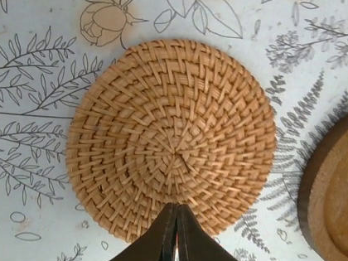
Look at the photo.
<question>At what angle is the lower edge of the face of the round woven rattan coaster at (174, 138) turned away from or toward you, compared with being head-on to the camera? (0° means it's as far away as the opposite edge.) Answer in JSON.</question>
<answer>{"direction": "away", "degrees": 12}</answer>
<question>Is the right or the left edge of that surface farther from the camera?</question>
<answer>Right.</answer>
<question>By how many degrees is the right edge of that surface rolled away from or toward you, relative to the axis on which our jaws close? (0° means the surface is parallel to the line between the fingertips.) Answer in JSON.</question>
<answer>{"direction": "away", "degrees": 11}</answer>
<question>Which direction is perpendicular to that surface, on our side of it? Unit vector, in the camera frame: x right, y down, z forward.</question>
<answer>x=0.17, y=0.18, z=-0.97</answer>
